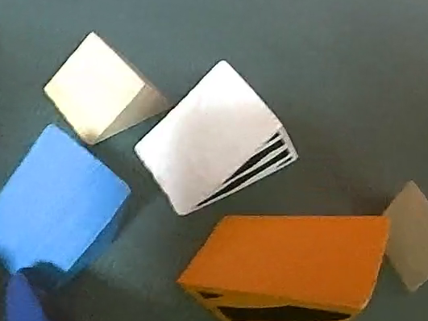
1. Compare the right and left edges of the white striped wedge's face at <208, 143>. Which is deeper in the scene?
left
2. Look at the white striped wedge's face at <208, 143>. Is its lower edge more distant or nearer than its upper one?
nearer
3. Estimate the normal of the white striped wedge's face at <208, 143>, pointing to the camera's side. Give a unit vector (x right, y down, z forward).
x=-0.25, y=-0.17, z=-0.95
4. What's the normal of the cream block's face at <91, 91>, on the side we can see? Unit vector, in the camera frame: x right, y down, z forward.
x=-0.24, y=-0.13, z=-0.96
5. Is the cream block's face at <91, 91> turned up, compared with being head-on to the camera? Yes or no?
yes
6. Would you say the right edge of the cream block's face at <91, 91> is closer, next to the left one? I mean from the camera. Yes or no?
yes
